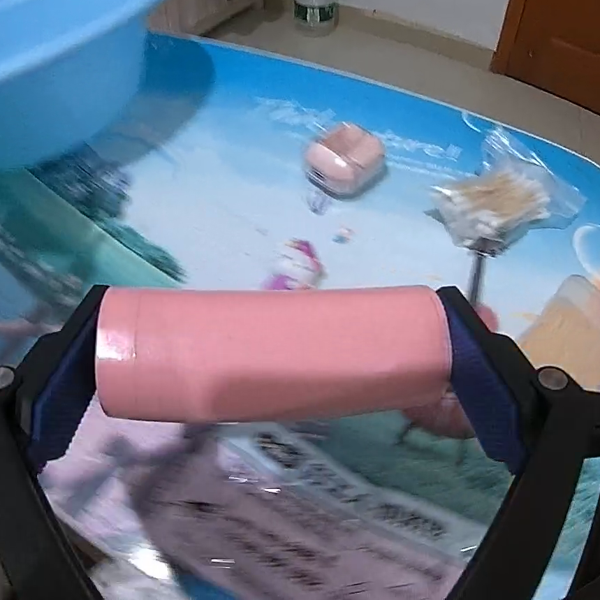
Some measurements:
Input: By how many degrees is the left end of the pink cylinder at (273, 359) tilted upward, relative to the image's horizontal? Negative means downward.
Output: -3
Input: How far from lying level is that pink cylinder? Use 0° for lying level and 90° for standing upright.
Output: 4 degrees
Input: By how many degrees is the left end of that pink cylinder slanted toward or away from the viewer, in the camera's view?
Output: Toward by 8 degrees
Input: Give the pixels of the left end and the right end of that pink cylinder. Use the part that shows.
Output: (96, 357) and (449, 340)
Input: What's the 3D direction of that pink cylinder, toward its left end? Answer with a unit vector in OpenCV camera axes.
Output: x=-0.98, y=0.04, z=-0.18
